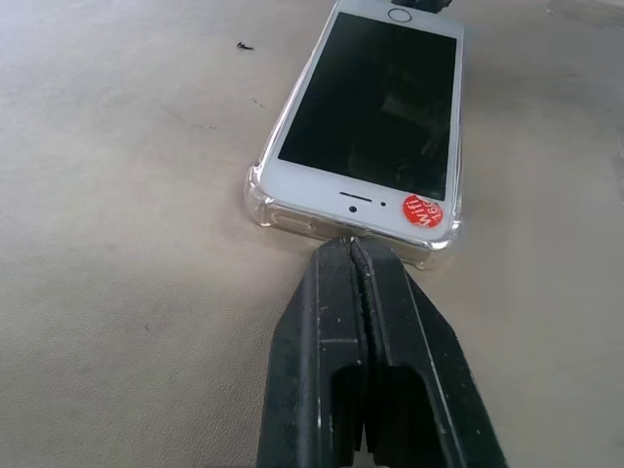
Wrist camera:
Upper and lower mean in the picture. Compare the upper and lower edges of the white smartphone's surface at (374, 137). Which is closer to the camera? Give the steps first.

Normal (right, down, forward): x=0.10, y=-0.50, z=-0.86
Result: lower

